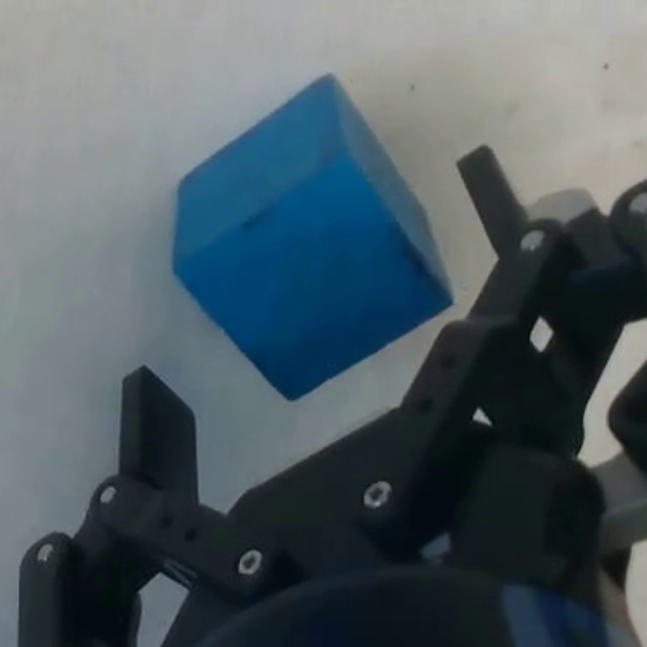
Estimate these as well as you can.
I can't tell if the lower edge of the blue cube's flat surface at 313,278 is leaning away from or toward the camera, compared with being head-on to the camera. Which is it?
Away from the camera.

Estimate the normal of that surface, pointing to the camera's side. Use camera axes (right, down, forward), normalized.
(0.04, 0.50, -0.86)

